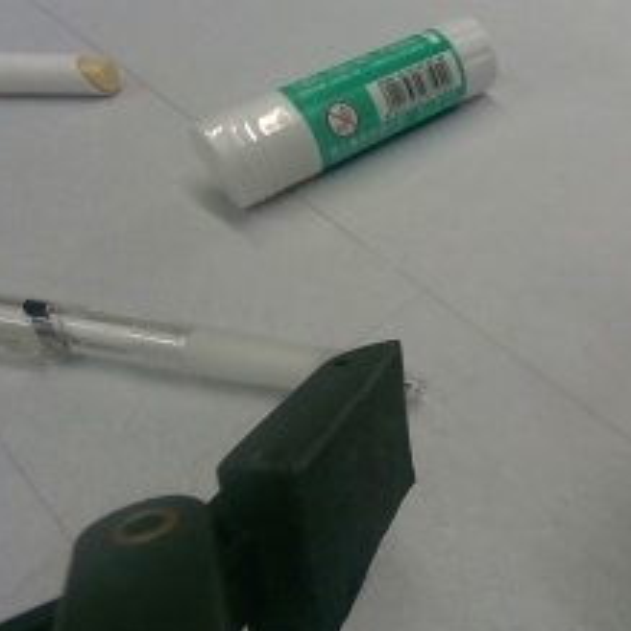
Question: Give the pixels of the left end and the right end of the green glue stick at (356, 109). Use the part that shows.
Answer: (215, 176) and (490, 45)

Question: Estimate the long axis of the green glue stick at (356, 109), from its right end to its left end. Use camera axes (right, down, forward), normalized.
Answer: (-0.82, 0.55, -0.17)

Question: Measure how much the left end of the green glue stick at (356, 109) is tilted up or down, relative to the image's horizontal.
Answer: Down by 25°

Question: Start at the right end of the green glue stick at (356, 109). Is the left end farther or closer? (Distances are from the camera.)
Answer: Closer

